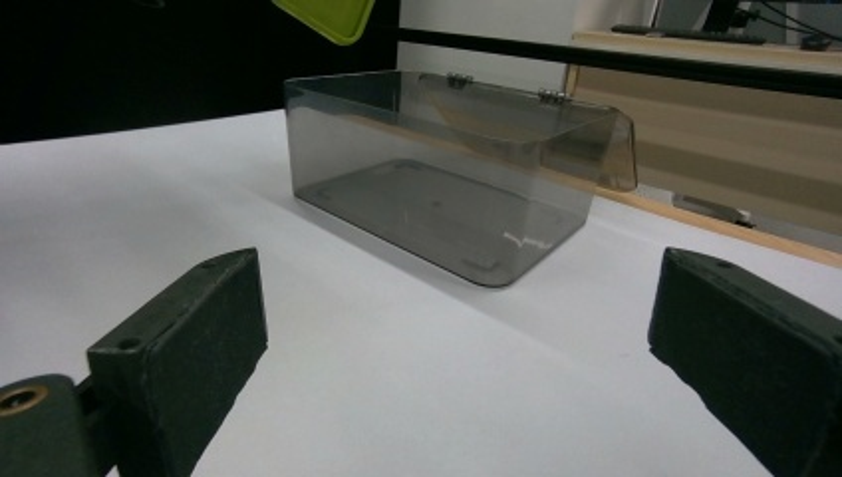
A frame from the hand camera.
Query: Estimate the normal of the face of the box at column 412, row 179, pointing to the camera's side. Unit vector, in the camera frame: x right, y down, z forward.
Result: (-0.63, 0.33, -0.70)
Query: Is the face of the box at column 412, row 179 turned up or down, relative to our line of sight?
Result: Down.
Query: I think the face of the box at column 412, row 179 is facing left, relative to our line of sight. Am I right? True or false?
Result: True.
